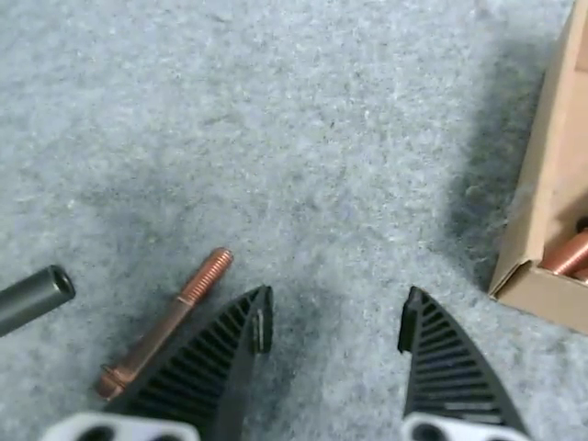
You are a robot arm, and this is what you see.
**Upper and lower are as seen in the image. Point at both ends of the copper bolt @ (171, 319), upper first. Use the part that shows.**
(228, 250) and (105, 399)

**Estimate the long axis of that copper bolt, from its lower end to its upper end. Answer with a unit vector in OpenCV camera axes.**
(0.56, -0.73, 0.39)

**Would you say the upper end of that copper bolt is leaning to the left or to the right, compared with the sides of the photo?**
to the right

